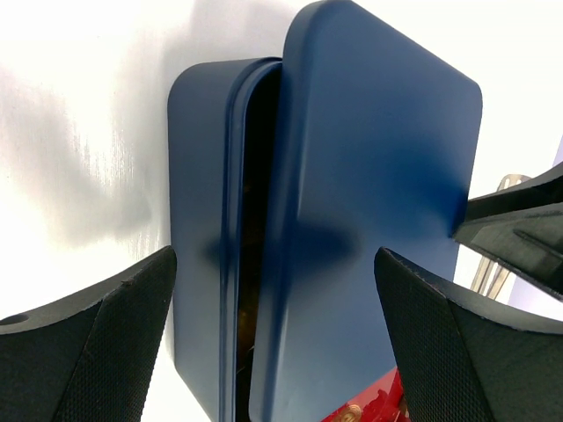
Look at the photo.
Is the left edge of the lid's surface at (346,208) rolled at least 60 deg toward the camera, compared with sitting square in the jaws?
nope
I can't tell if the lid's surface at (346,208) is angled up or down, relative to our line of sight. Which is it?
down
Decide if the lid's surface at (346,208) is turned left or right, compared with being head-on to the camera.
right
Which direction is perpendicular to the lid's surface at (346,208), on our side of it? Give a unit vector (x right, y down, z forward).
x=0.65, y=0.24, z=-0.72
